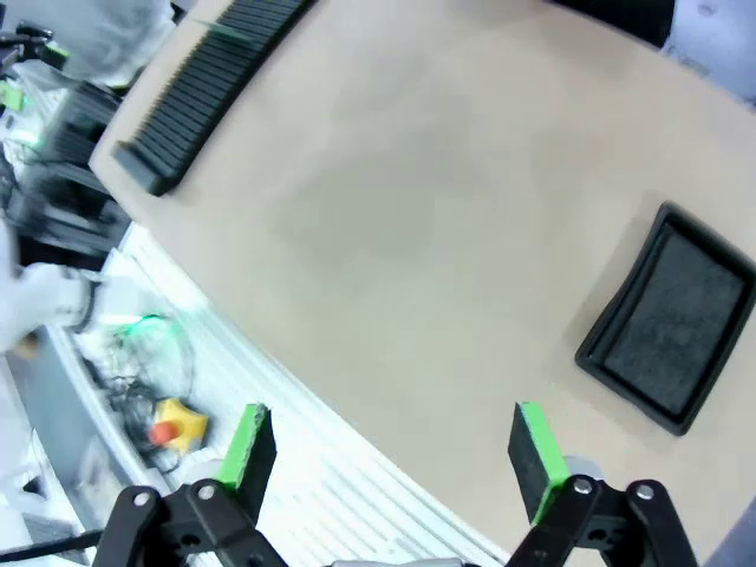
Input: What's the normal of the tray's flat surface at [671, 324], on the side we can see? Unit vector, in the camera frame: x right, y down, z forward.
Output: x=-0.35, y=-0.18, z=-0.92
